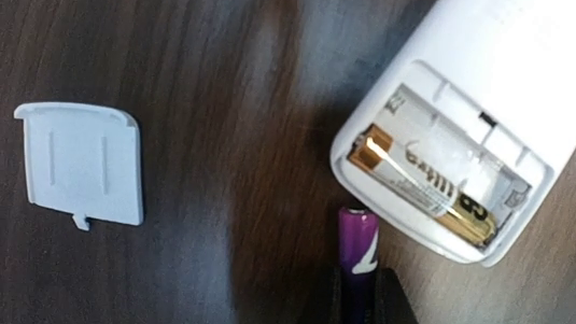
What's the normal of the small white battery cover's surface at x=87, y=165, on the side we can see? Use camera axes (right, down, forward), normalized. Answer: (-0.11, 0.18, -0.98)
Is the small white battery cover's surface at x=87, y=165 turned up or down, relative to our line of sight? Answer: Down
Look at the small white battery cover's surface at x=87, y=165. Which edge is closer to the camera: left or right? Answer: Right
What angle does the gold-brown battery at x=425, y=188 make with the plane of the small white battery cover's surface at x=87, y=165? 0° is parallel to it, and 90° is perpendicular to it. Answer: 2°
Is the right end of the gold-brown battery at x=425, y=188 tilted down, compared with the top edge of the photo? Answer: Yes
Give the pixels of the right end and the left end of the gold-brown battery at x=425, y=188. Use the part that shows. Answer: x=493, y=237 and x=357, y=138
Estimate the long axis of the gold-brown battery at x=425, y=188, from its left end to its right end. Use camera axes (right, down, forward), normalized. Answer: (0.80, 0.60, 0.05)
